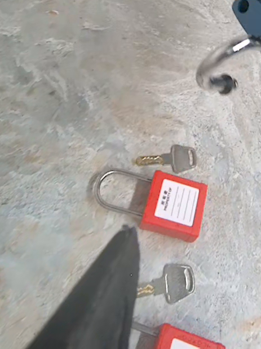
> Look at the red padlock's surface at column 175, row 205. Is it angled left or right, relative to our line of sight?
right
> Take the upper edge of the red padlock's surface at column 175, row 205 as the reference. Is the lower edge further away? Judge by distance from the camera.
no
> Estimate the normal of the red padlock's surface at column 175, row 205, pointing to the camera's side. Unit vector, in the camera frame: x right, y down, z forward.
[0.09, -0.32, -0.94]
